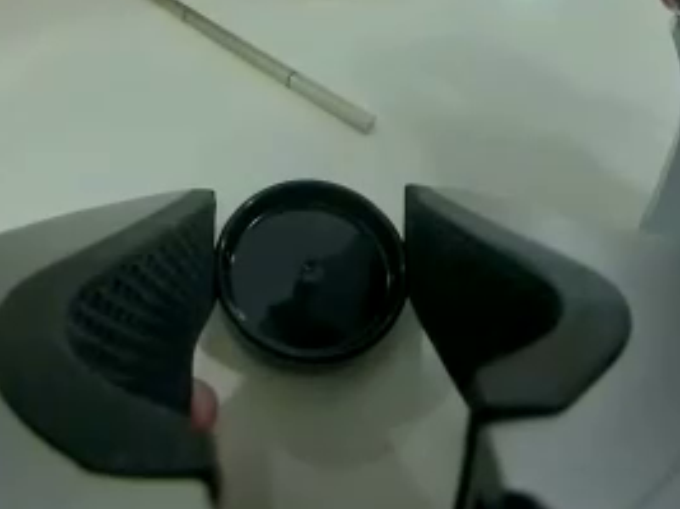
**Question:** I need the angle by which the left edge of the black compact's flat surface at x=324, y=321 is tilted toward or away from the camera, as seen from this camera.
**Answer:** 7° toward.

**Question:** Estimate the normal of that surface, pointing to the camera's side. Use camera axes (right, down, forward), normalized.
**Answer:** x=0.15, y=-0.17, z=-0.97

